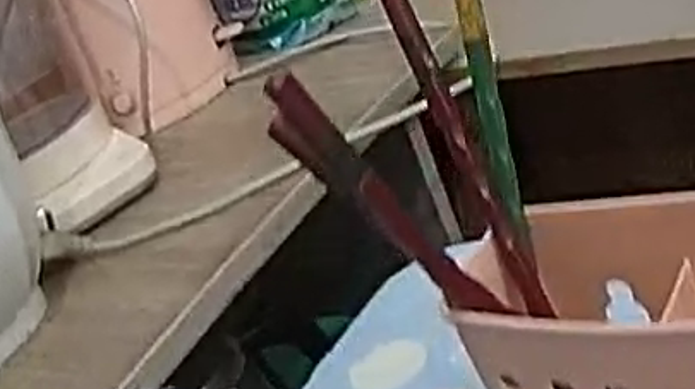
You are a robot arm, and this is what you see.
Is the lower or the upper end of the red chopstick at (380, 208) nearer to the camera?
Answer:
Upper
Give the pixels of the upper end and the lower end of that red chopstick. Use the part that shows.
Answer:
(264, 88) and (499, 326)
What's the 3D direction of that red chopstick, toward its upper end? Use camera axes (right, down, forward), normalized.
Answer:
x=-0.58, y=-0.56, z=-0.59
